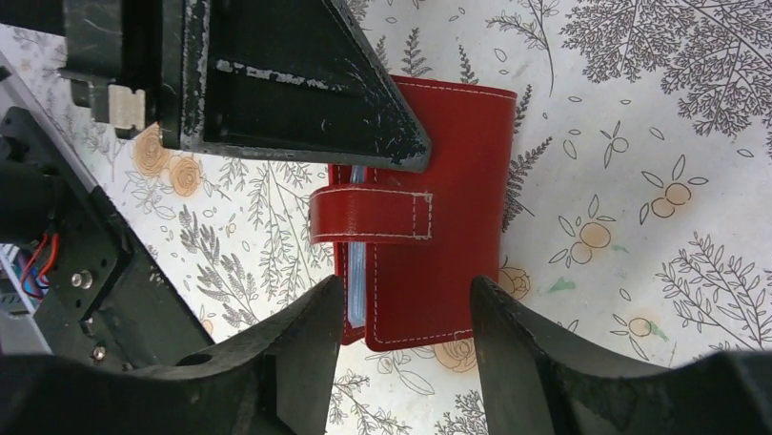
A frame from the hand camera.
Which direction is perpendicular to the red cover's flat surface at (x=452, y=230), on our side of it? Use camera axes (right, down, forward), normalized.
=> [0.32, 0.06, -0.95]
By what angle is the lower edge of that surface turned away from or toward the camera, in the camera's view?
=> away from the camera by 6°
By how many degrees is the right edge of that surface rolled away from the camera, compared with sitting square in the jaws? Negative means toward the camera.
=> 22
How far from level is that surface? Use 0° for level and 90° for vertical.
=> 44°
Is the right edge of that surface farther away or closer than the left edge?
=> farther away
